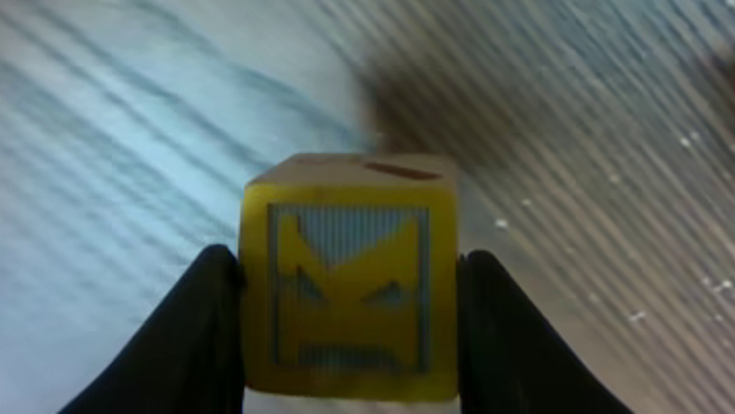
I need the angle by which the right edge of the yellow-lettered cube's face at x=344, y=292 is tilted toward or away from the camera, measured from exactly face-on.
toward by 8 degrees
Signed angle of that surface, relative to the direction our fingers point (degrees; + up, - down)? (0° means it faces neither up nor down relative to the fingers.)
31
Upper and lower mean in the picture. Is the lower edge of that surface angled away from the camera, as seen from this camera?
yes
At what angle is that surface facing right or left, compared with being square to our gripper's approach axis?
left by 6 degrees
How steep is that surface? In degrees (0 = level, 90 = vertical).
19 degrees
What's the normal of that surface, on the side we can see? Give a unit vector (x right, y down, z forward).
x=-0.10, y=0.14, z=-0.99
